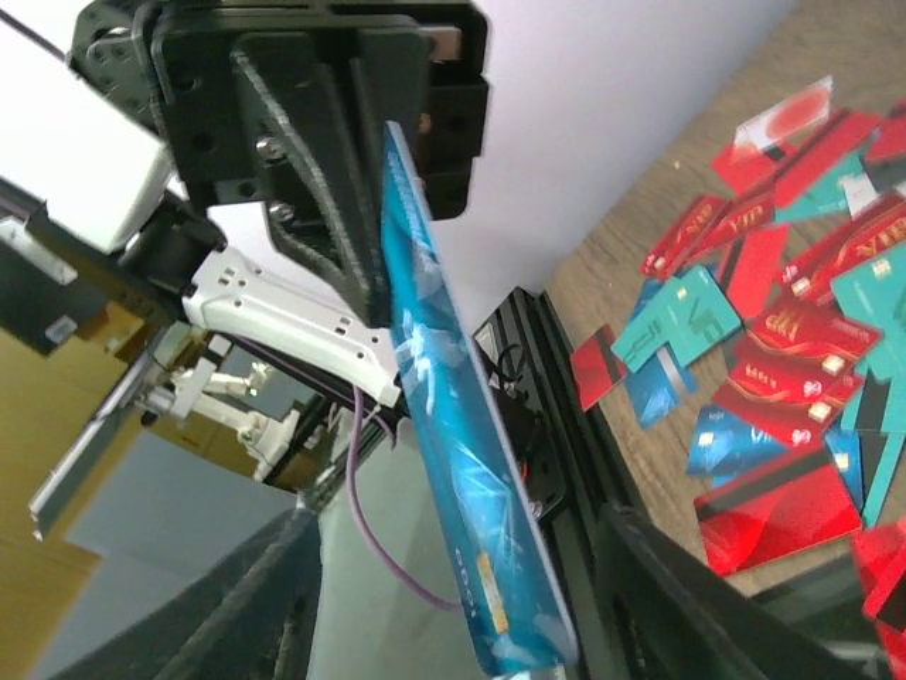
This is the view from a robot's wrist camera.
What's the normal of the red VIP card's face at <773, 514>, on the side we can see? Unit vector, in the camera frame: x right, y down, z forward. [-0.81, -0.49, -0.32]
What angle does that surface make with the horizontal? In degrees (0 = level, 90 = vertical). 2 deg
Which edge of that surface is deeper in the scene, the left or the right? the left edge
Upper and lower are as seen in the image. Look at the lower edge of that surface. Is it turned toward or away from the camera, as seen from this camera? toward the camera
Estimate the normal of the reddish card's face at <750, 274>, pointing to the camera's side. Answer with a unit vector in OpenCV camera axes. [-0.80, -0.52, -0.30]
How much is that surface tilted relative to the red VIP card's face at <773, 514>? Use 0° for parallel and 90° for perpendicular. 2 deg
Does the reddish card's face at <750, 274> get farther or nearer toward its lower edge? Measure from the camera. nearer
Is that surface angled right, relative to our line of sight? no
